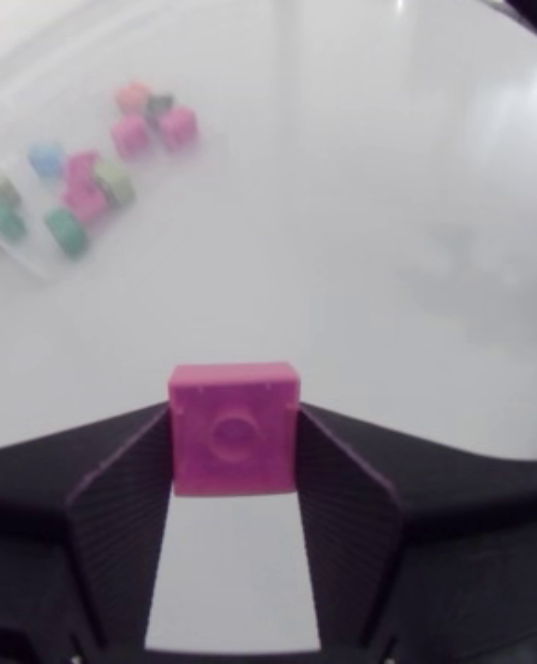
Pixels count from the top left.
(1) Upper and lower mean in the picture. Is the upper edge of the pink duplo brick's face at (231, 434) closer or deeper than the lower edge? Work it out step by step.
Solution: Normal (right, down, forward): (0.08, 0.14, -0.99)
Result: closer
